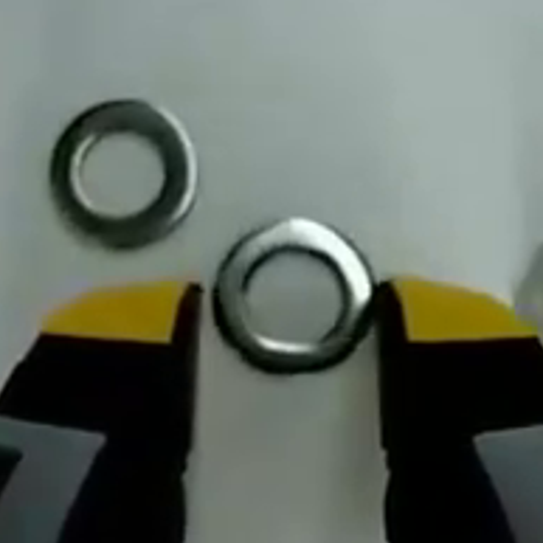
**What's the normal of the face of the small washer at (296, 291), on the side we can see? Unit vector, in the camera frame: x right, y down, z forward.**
x=-0.02, y=-0.02, z=-1.00

